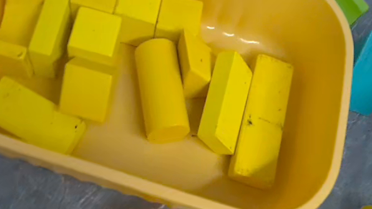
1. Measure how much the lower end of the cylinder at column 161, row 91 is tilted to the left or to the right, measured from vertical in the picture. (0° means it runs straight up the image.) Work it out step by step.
Ends: lower column 169, row 142; upper column 153, row 38
Result: To the right by 9°.
